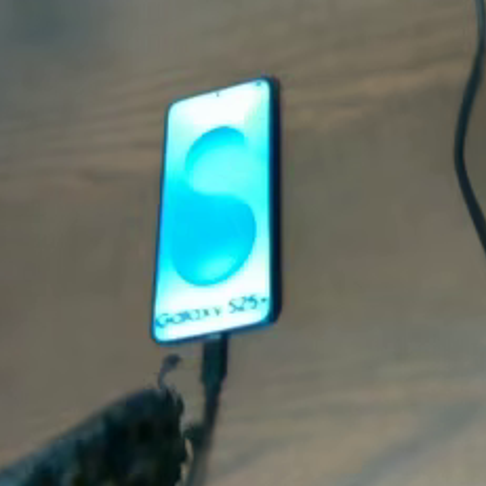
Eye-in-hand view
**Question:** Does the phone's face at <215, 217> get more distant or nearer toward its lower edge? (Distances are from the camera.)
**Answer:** nearer

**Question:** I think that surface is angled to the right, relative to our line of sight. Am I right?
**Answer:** no

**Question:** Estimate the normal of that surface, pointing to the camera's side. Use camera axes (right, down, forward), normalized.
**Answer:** [-0.52, -0.27, -0.81]

